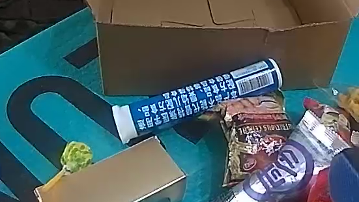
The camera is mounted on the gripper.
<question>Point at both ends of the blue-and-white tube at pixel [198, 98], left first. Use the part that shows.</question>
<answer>[116, 127] and [278, 67]</answer>
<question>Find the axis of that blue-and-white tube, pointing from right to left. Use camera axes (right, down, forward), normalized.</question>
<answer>(-0.94, 0.34, -0.10)</answer>
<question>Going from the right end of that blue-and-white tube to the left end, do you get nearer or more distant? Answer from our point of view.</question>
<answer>Nearer.</answer>
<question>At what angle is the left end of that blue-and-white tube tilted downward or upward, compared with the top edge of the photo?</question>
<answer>Down by 20 degrees.</answer>
